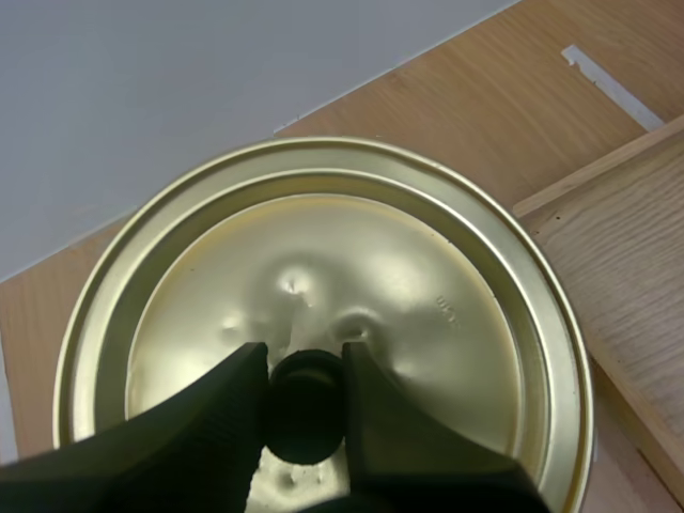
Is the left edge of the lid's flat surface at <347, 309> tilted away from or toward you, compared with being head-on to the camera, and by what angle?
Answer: Away by 4°.
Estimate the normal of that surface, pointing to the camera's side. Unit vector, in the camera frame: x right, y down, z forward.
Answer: [-0.09, -0.13, -0.99]
